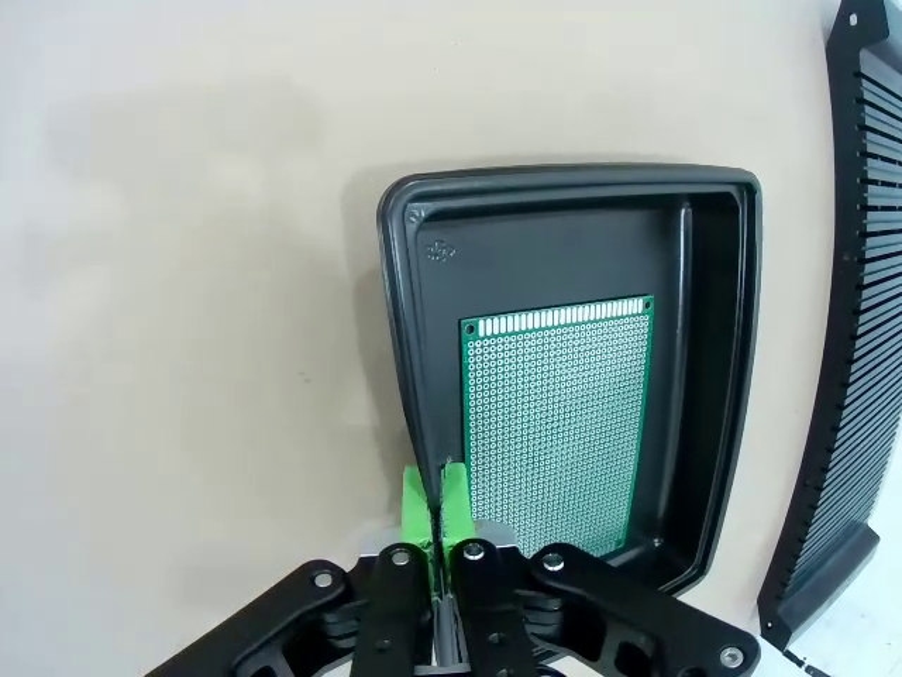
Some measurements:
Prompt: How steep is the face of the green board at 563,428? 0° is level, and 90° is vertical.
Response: 3°.

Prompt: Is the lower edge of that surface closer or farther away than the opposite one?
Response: Farther away.

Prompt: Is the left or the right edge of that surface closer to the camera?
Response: The left edge.

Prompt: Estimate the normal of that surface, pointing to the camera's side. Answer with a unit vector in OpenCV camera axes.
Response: (0.35, 0.26, -0.90)

